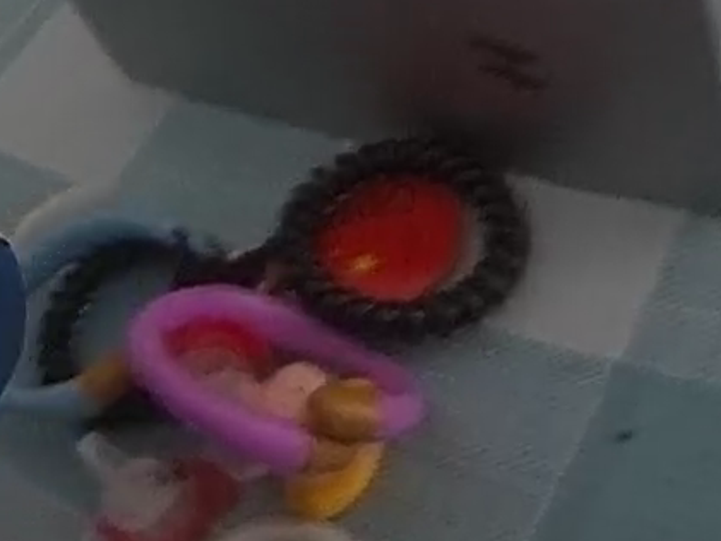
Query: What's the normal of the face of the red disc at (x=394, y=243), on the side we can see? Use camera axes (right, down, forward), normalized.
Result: [-0.30, -0.56, -0.77]
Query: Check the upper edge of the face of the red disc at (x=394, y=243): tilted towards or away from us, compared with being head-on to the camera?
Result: Away from us.
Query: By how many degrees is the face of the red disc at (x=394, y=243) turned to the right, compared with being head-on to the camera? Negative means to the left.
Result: -20
